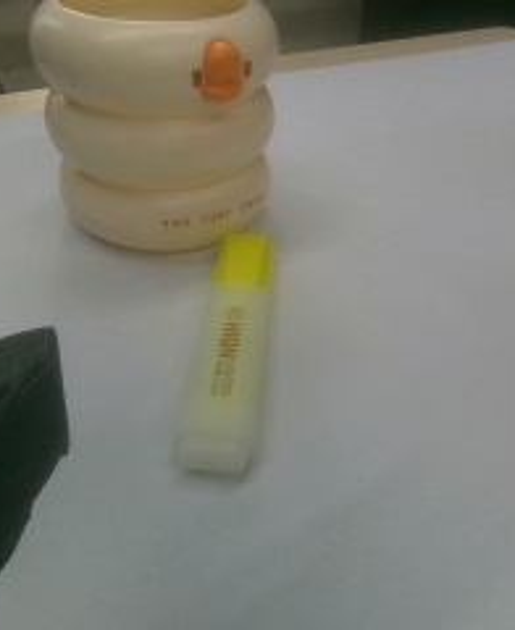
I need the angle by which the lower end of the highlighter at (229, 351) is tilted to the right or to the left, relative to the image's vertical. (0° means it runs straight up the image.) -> 10 deg to the left
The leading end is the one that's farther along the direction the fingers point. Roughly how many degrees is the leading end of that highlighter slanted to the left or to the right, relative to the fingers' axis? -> 5 deg to the right
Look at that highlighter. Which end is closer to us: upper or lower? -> The lower end
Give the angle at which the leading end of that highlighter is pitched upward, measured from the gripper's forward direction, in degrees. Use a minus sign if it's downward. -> 25
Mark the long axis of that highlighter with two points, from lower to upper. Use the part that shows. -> (209, 473) and (249, 232)
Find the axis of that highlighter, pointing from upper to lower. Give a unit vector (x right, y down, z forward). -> [-0.09, 0.67, -0.73]
